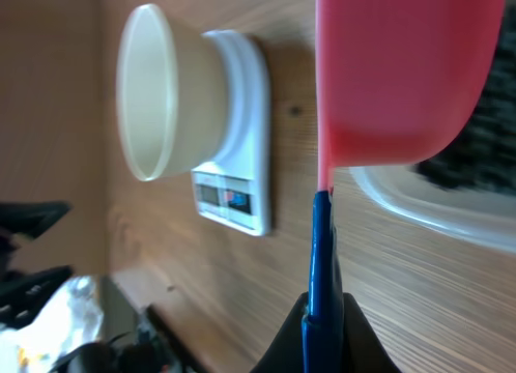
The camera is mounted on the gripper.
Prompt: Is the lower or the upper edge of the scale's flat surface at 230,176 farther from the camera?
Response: Lower.

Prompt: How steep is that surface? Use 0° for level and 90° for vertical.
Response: 7°.

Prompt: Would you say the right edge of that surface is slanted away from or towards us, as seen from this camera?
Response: Towards.

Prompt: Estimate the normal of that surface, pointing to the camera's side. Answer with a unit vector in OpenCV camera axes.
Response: (-0.84, 0.19, -0.52)

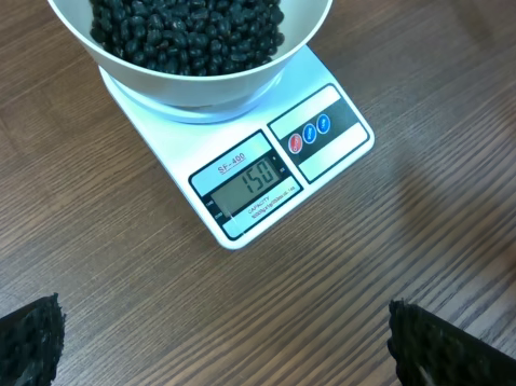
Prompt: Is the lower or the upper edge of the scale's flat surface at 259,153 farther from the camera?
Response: Upper.

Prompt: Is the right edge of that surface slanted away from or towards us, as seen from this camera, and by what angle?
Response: Away by 15°.

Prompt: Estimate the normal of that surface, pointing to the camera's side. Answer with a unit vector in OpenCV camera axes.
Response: (0.25, -0.16, -0.96)

